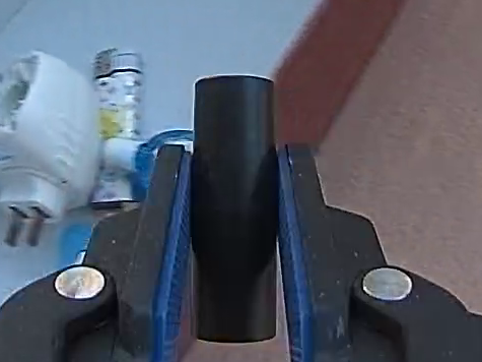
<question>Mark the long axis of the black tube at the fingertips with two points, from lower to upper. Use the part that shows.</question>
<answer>(236, 343) and (231, 74)</answer>
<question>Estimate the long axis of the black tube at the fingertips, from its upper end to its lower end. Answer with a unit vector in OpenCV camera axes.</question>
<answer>(0.02, 1.00, 0.01)</answer>
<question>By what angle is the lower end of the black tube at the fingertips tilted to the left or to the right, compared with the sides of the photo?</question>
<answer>To the right by 1 degree</answer>
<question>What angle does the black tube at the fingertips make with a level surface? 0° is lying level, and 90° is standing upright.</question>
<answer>20 degrees</answer>
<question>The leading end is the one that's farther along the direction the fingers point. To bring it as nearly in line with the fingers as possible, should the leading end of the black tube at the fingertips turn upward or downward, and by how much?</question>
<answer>Turn it downward by 59 degrees</answer>
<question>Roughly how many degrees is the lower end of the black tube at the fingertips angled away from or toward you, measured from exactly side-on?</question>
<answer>Away from me by 3 degrees</answer>
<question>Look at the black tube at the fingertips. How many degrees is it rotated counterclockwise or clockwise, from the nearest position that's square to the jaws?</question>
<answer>Counterclockwise by 1 degree</answer>
